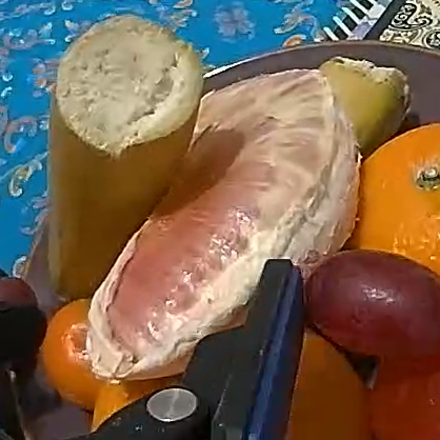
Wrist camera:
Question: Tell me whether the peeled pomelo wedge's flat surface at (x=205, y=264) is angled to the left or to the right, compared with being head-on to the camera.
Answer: to the left

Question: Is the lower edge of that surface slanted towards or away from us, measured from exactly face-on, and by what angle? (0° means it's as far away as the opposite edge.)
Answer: towards us by 34°

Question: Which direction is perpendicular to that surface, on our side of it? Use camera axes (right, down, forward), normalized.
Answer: [-0.29, -0.59, -0.75]

